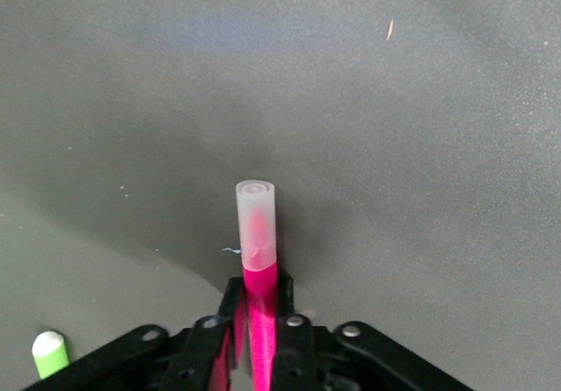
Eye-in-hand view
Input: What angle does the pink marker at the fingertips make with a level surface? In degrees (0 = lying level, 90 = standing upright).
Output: 4 deg
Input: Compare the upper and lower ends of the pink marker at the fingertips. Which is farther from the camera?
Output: The lower end
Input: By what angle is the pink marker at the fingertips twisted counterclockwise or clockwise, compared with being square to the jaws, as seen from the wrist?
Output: 0 deg
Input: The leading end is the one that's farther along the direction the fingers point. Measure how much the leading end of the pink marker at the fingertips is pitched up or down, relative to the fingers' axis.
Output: 75 deg down
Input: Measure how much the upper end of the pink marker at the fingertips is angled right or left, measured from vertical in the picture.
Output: 3 deg left
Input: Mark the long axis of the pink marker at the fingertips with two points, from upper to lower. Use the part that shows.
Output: (255, 180) and (265, 390)
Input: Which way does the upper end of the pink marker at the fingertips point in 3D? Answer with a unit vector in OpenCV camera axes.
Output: x=-0.02, y=-0.93, z=-0.38
